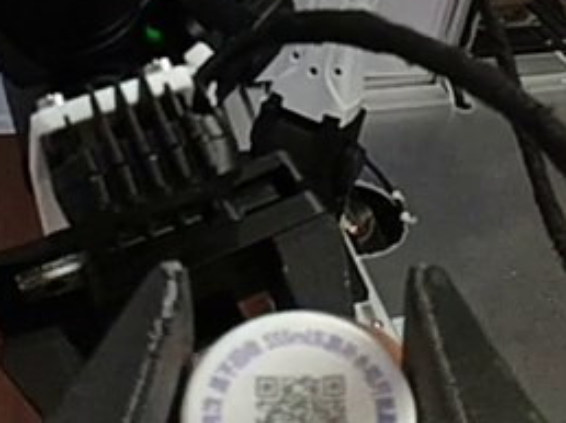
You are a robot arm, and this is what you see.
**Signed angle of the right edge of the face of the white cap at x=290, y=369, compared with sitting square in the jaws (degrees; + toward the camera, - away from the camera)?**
-1

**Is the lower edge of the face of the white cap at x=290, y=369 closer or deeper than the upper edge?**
Closer.

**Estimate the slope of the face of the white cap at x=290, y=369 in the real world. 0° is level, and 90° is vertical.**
21 degrees.

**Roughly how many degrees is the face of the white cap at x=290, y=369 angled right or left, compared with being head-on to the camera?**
1 degree right.

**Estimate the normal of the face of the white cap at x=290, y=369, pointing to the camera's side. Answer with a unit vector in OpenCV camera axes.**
[0.02, -0.43, -0.90]

